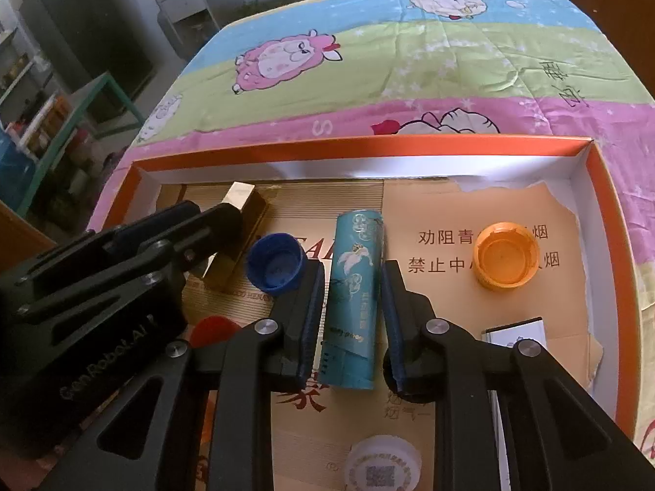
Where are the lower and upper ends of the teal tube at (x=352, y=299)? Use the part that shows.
(x=346, y=388) and (x=359, y=208)

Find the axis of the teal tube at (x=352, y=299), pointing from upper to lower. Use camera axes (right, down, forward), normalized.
[-0.11, 0.90, -0.42]

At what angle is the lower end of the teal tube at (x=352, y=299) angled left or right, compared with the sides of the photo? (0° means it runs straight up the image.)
4 deg left

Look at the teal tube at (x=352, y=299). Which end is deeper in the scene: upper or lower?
upper

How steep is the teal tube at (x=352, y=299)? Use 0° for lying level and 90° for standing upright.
1 deg

